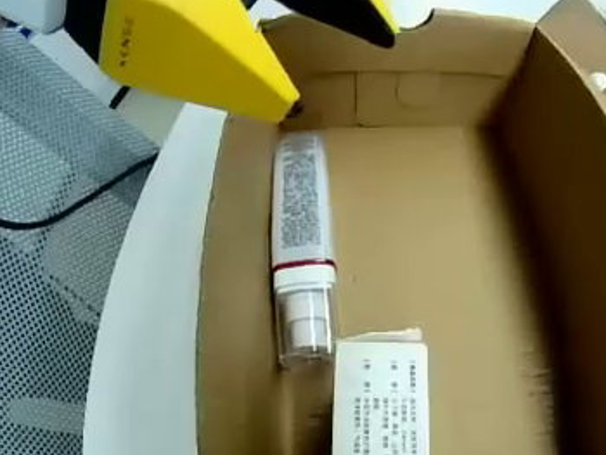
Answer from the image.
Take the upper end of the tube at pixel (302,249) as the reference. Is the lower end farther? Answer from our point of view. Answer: No.
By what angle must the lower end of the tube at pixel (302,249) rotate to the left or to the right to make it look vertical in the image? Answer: Turn it 2° left.
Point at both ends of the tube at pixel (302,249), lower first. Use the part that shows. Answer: (307,366) and (301,133)
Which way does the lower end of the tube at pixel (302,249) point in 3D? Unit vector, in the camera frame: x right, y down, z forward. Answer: [0.03, 0.88, -0.47]
